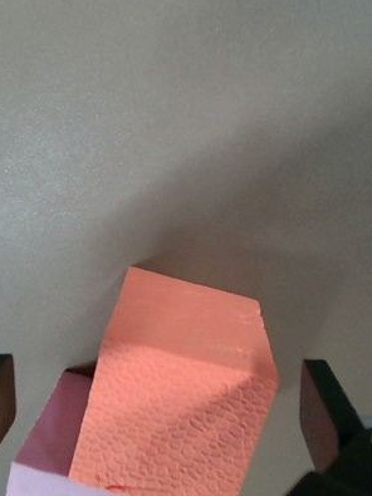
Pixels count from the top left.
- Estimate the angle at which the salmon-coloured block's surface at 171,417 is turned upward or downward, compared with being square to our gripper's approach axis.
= down by 7 degrees
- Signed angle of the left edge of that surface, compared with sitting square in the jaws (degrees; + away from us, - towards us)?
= 3
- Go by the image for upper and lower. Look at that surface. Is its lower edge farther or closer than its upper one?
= farther
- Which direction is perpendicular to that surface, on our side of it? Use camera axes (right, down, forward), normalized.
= x=-0.05, y=0.30, z=-0.95
